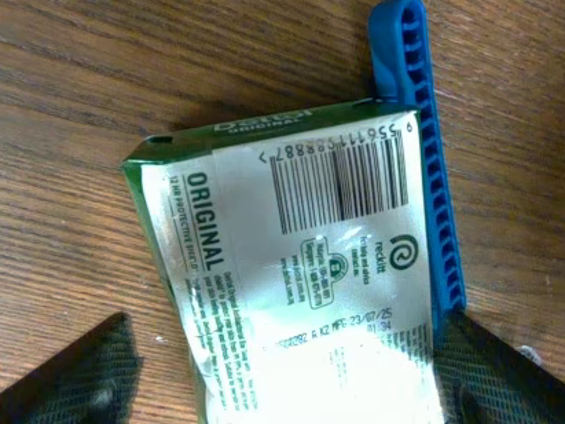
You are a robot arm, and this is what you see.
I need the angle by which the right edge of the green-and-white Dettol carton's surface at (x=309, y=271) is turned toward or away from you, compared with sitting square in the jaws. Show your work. Normal (right, down, forward): (0.20, 0.30, -0.93)
Line between the fingertips: (1.00, 0.01, -0.01)
Result: Away by 13 degrees.
